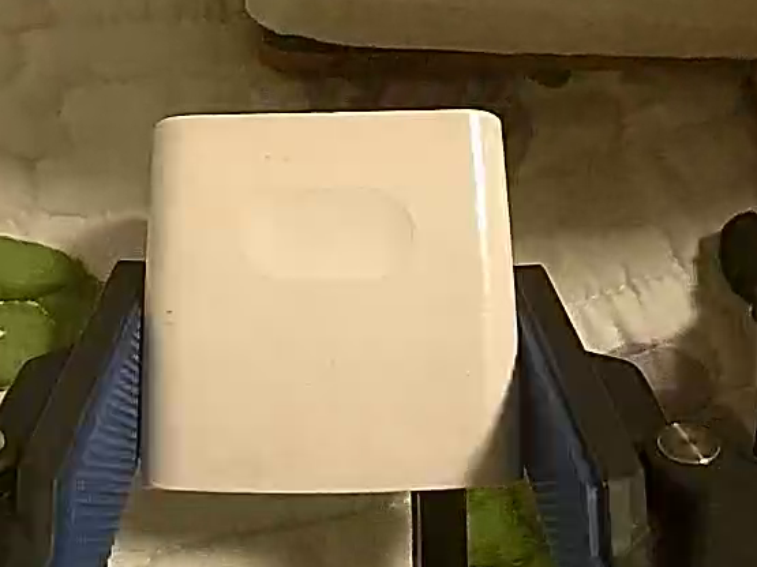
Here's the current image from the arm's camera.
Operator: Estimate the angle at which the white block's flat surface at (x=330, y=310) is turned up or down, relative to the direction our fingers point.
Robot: 38° up
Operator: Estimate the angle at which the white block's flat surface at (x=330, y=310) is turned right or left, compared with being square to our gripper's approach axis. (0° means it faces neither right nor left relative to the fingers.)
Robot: 4° left
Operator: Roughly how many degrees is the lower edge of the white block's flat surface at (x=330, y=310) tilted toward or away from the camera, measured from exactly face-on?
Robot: 7° toward the camera
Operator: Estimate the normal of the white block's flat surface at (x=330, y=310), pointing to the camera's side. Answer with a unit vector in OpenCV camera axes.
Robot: [0.02, -0.15, -0.99]
